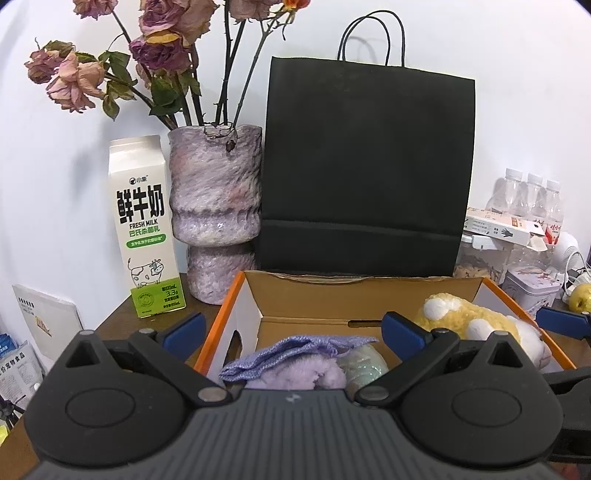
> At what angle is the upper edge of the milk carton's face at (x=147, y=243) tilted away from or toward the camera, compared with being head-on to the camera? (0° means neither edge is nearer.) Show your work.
Normal (right, down, forward): (0.55, 0.28, -0.79)
Result: 17 deg toward the camera.
